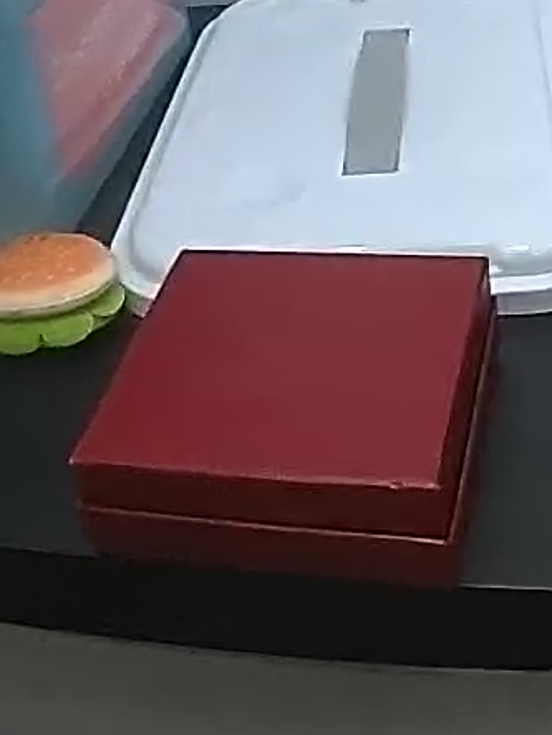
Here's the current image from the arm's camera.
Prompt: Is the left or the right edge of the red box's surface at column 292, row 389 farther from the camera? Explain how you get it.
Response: Normal (right, down, forward): [-0.15, -0.76, -0.63]
Result: the left edge

